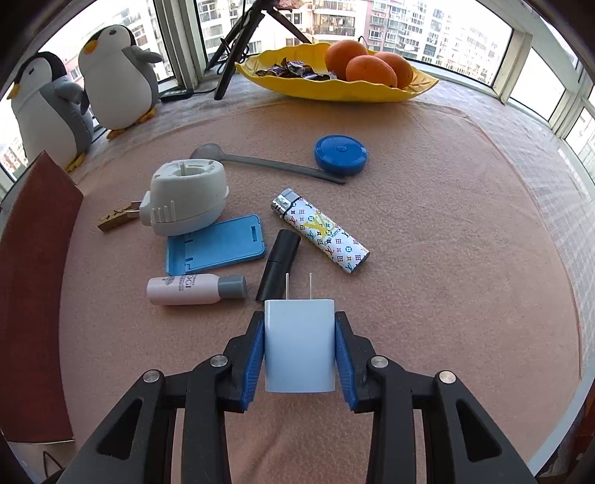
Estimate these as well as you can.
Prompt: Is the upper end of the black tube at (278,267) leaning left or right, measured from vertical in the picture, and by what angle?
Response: 20 deg right.

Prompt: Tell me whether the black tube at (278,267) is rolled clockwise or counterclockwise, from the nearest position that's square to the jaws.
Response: Clockwise.

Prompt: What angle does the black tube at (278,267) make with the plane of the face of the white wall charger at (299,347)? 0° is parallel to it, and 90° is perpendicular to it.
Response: 1 deg.

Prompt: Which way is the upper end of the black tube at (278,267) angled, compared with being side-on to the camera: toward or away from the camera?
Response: Away.

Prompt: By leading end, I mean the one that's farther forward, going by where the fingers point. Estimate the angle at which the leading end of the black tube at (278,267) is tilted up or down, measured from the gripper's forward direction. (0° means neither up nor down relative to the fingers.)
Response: 54 deg up.

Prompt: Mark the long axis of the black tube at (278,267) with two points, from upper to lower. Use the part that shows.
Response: (291,230) and (265,305)

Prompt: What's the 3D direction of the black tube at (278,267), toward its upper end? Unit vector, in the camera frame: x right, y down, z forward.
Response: (0.30, -0.86, 0.41)

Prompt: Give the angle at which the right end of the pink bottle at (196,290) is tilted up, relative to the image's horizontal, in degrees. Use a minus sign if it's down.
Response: 3

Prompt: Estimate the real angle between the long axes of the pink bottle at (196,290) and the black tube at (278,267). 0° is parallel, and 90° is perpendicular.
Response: 66 deg.

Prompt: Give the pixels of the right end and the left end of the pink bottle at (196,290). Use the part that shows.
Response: (246,286) and (146,292)

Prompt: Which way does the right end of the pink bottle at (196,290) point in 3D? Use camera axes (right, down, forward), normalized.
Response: (0.99, -0.07, 0.13)

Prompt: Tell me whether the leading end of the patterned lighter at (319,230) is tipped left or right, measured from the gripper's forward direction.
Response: Left.

